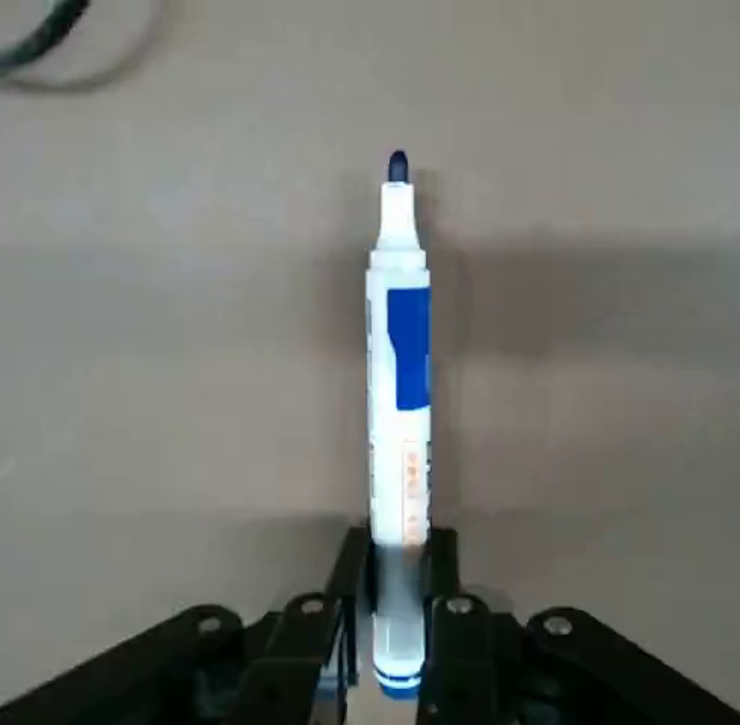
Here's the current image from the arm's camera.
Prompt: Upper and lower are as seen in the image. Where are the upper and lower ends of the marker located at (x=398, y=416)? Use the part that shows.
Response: (x=395, y=151) and (x=402, y=698)

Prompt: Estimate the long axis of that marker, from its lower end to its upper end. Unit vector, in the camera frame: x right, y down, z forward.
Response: (-0.02, -0.99, -0.15)

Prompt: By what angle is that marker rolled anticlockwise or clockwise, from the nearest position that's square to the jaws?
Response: 0 deg

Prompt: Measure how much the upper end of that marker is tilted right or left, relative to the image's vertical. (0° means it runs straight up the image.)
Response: Left by 1 deg

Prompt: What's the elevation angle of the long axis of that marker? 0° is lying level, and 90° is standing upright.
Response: 0 deg

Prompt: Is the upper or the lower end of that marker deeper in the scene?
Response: The lower end

